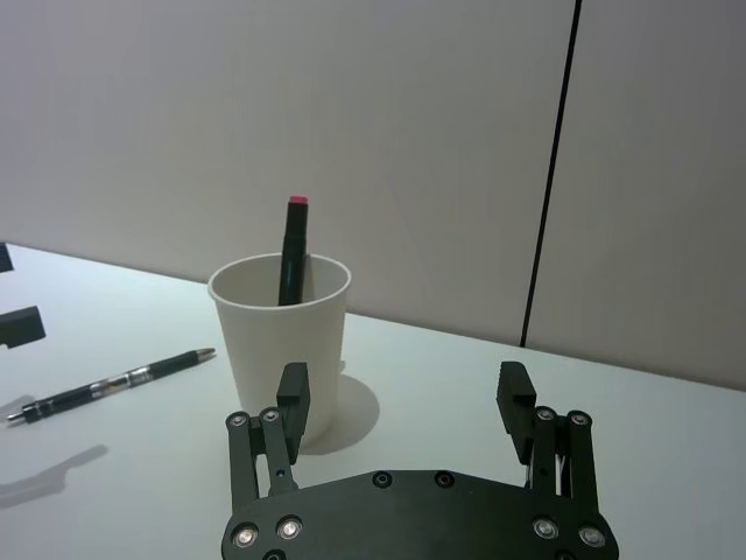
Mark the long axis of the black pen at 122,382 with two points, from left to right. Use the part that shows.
7,421 and 214,350
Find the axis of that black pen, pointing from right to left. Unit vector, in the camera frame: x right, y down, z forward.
(-0.79, 0.25, -0.57)
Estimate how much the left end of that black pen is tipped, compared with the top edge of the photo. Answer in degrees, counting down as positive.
19
